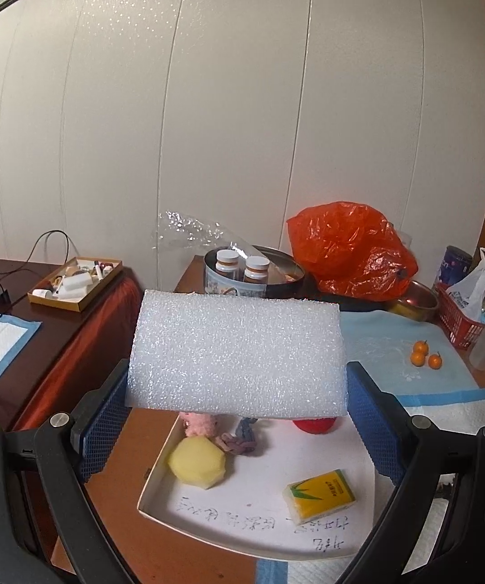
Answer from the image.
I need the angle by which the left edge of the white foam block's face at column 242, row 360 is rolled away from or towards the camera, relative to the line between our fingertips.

Towards by 2 degrees

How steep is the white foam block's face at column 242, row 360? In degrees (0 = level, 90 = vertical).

32 degrees

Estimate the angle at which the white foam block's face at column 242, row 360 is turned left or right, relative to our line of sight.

Right by 3 degrees

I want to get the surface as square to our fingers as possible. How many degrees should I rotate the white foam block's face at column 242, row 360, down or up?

Turn it down by 44 degrees

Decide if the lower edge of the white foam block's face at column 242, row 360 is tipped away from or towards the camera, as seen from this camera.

Towards

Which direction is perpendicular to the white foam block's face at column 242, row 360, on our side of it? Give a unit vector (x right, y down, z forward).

x=0.05, y=-0.49, z=-0.87

